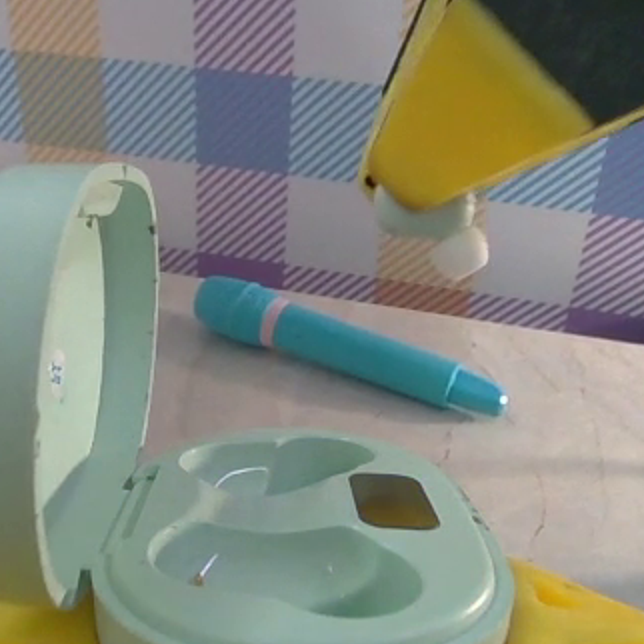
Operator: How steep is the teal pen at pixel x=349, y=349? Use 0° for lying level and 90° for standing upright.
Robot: 3°.
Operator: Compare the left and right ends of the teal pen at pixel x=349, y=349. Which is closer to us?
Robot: Right.
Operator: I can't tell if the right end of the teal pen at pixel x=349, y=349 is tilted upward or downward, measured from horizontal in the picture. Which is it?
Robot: Down.
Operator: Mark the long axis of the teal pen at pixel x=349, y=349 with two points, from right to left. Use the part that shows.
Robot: x=506, y=405 and x=196, y=295
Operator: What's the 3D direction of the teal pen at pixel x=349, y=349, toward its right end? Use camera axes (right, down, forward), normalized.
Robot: (0.89, 0.31, -0.32)
